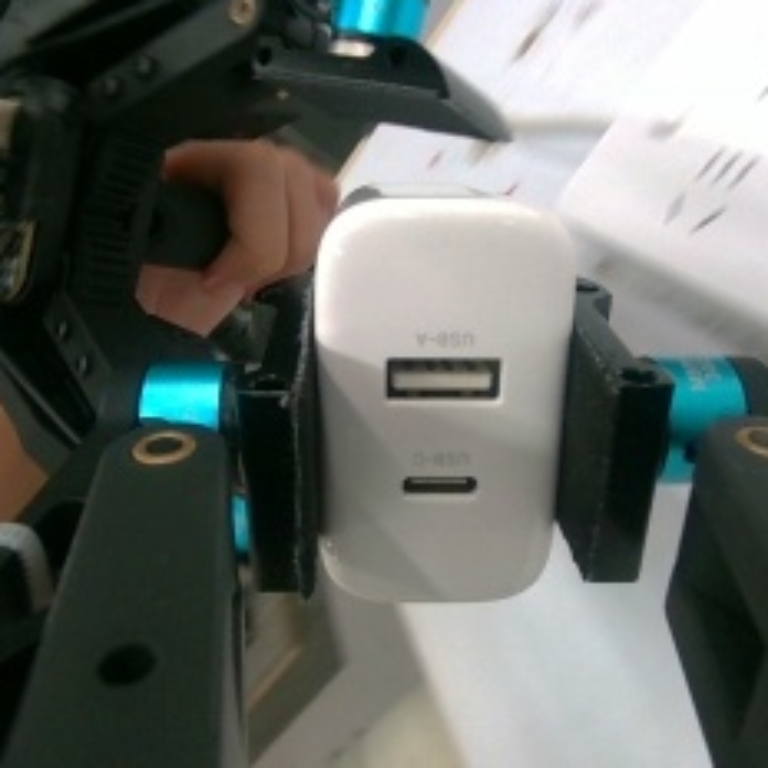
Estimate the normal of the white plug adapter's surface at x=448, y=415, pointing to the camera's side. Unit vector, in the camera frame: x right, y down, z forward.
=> x=0.03, y=0.36, z=-0.93
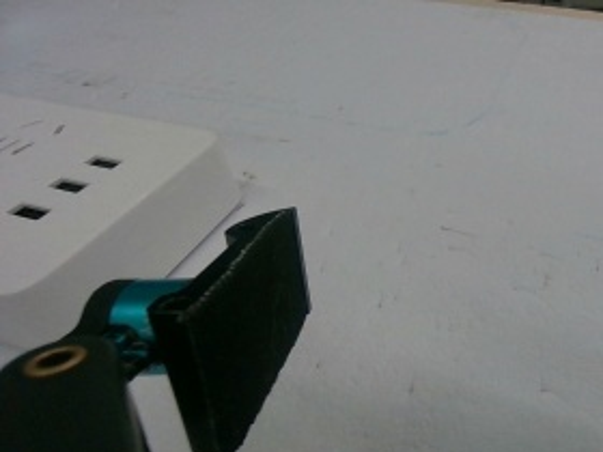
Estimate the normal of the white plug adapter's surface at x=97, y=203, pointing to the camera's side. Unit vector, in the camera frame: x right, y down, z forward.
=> x=-0.21, y=-0.75, z=-0.63
